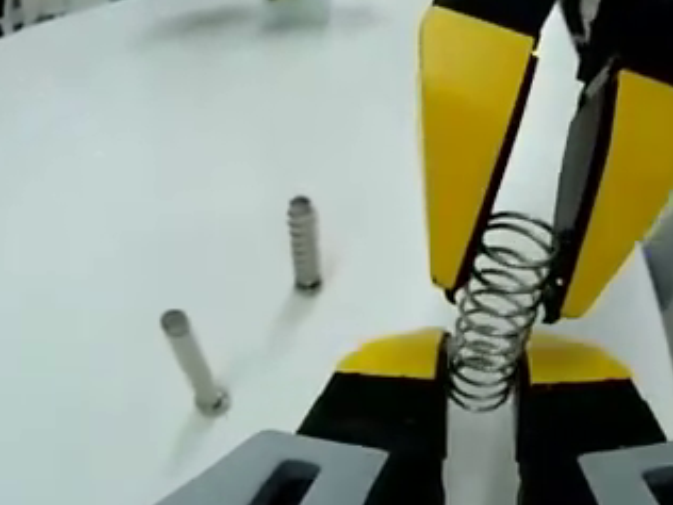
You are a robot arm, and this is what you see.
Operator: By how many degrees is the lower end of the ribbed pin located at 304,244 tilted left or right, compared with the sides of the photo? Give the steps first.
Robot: Ends: lower 309,291; upper 300,196
Result: Right by 5°
